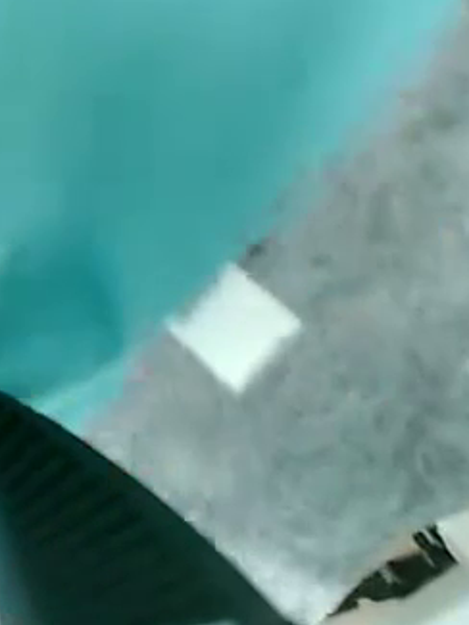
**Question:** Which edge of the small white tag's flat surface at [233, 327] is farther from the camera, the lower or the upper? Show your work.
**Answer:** Normal (right, down, forward): x=0.42, y=0.64, z=-0.64
Result: Lower

